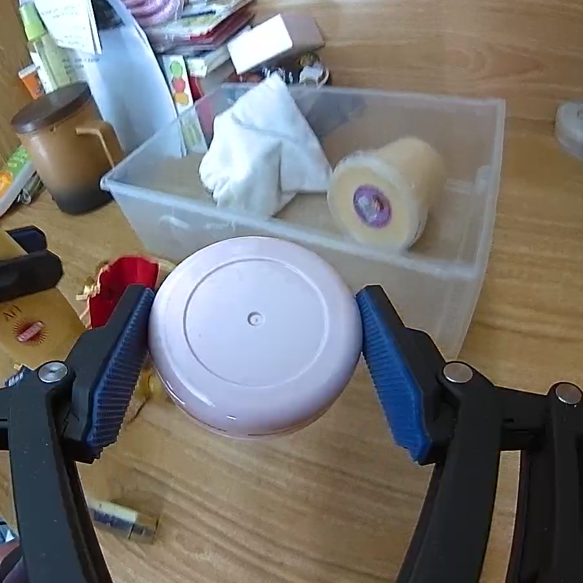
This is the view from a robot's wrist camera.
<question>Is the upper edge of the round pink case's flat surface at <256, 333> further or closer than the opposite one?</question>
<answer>Further.</answer>
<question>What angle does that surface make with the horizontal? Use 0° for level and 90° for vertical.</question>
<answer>21°.</answer>
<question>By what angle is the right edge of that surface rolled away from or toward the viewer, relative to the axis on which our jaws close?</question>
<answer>1° toward.</answer>
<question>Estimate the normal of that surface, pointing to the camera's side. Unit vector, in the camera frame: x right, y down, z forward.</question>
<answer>[0.08, -0.36, -0.93]</answer>
